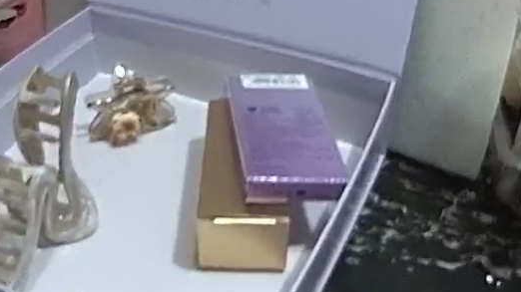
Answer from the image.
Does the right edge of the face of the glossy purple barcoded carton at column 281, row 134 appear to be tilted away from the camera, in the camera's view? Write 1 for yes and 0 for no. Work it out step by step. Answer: Normal (right, down, forward): x=0.12, y=-0.77, z=-0.63
Result: 1
